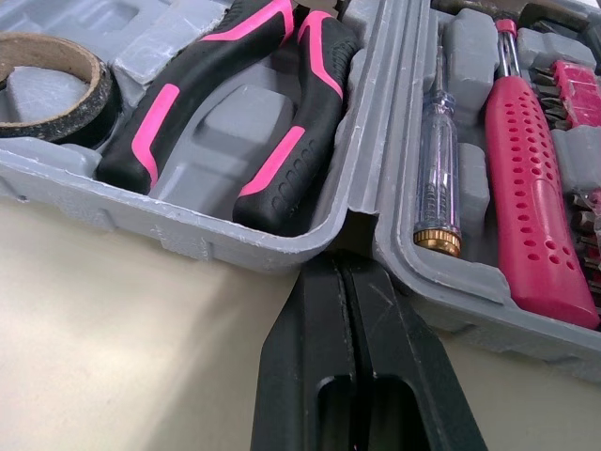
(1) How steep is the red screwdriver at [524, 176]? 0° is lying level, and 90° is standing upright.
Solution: 6°
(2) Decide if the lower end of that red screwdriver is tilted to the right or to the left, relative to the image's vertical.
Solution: right
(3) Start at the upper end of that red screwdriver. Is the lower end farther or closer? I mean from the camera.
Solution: closer
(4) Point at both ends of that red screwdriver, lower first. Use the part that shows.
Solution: [548, 329] and [498, 21]
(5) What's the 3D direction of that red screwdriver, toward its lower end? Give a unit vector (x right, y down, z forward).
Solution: [-0.23, 0.79, -0.57]
